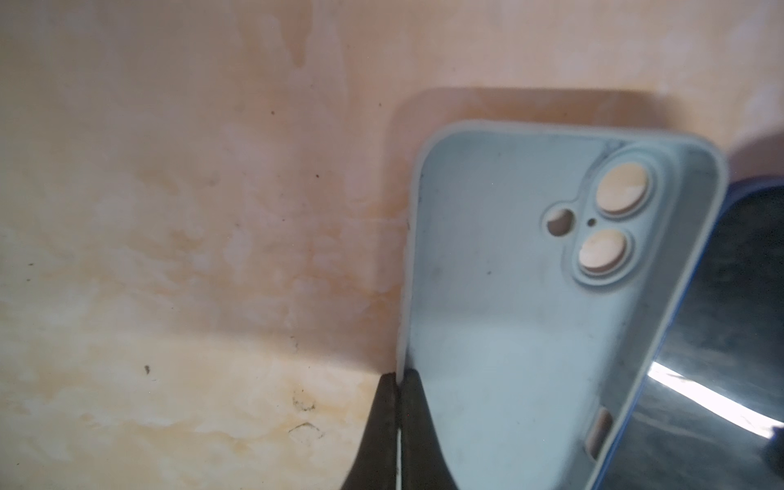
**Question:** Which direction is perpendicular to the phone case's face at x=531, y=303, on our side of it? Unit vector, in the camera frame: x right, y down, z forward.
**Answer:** (-0.04, 0.37, -0.93)

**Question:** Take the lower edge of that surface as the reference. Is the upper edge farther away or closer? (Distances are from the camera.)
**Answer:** Closer

